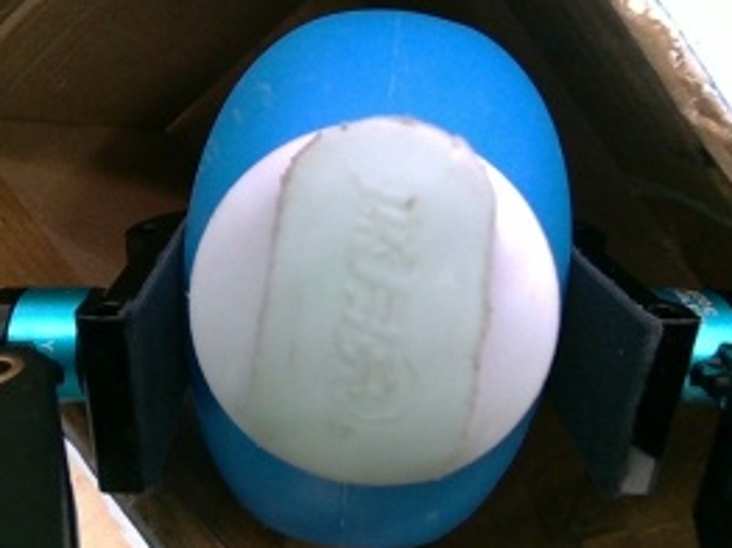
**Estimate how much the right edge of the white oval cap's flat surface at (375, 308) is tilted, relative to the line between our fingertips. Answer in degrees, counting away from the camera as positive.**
-5

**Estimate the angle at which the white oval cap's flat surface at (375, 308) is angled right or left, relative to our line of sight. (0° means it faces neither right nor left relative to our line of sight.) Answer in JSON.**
{"direction": "right", "degrees": 2}

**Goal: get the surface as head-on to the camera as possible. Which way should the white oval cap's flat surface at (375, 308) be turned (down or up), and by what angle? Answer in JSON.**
{"turn": "up", "degrees": 17}

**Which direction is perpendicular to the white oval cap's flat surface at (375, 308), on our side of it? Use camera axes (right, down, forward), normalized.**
(0.02, 0.23, -0.97)

